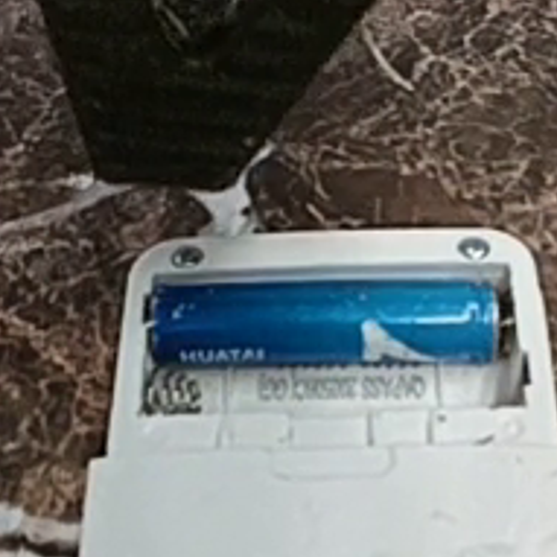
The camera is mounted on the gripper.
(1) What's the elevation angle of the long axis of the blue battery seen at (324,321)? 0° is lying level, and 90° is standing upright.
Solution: 0°.
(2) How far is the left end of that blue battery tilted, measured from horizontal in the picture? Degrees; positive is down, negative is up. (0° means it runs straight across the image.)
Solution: 0
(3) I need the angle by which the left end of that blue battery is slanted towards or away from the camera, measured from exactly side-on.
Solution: Away from the camera by 4°.
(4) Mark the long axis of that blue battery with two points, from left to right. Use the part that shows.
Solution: (149,326) and (500,323)
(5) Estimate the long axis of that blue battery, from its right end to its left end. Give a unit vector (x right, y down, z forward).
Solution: (-0.99, 0.02, 0.12)
